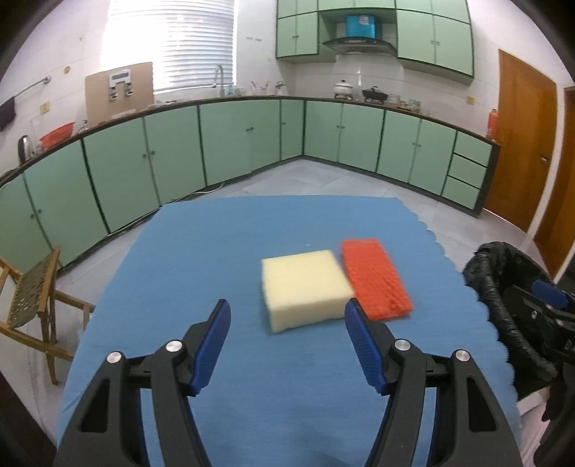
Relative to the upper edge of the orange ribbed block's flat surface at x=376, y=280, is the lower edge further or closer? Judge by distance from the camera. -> Closer
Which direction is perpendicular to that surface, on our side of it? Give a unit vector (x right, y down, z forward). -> x=-0.01, y=-0.79, z=-0.61
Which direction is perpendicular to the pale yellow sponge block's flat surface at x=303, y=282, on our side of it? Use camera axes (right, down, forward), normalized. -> x=0.03, y=-0.80, z=-0.60
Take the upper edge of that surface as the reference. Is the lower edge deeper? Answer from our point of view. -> No
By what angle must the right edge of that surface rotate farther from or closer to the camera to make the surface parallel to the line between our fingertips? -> Turn it closer to the camera by 1°
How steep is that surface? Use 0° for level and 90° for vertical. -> 2°
